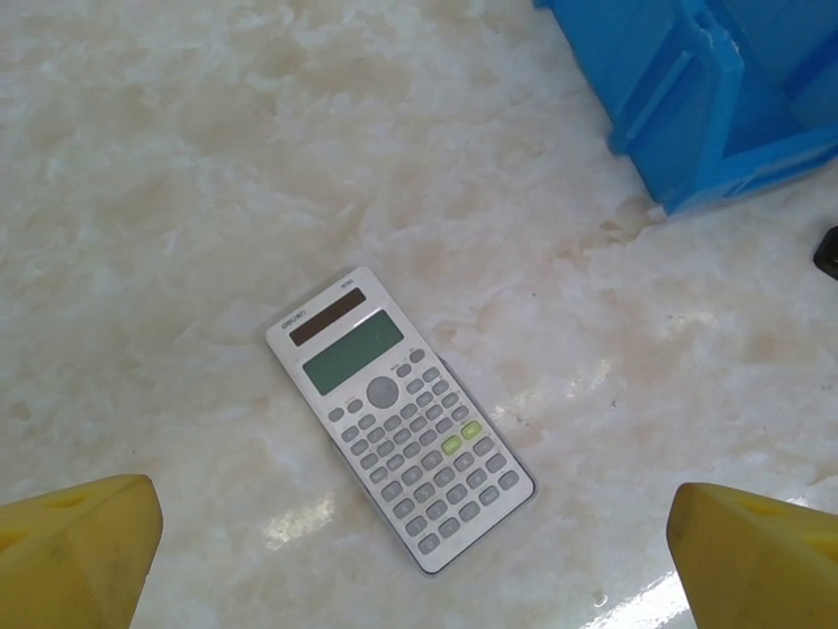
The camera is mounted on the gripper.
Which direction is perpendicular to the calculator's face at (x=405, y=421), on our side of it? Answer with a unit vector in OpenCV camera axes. [0.01, -0.28, -0.96]
